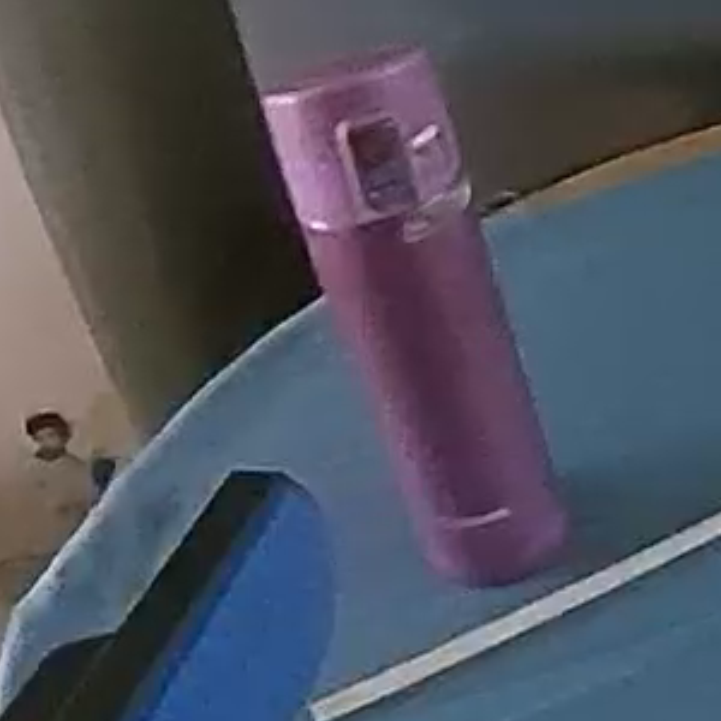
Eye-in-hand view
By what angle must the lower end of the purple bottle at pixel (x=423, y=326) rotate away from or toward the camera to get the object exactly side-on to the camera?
turn it toward the camera by 34°
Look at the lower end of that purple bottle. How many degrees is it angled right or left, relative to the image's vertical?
right by 20°
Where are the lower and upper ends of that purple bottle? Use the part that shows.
(x=522, y=581) and (x=335, y=66)
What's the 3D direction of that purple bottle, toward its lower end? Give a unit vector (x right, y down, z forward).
(0.31, 0.78, 0.55)
